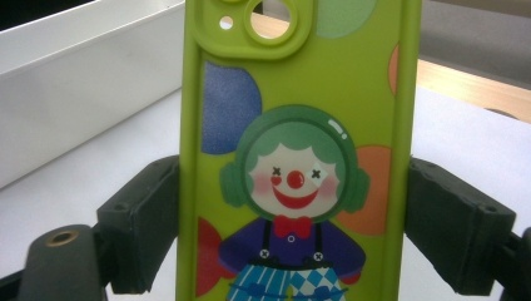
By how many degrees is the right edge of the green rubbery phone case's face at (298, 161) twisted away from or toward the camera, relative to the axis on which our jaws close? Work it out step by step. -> Normal (right, down, forward): x=-0.03, y=0.05, z=-1.00
Line between the fingertips: x=1.00, y=0.01, z=0.01
Result: toward by 2°
